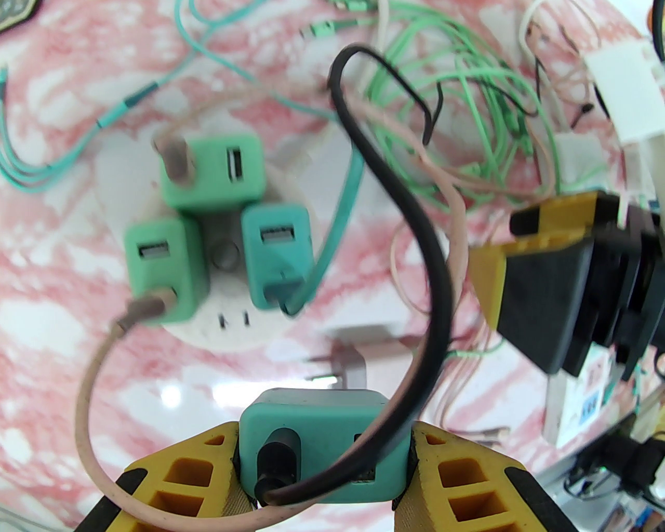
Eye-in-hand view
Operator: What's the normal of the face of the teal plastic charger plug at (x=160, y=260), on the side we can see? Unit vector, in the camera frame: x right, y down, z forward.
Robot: x=0.27, y=0.09, z=-0.96
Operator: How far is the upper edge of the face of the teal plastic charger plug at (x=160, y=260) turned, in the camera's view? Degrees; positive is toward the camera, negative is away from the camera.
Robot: 4
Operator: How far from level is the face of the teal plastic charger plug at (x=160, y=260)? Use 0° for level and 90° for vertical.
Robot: 2 degrees
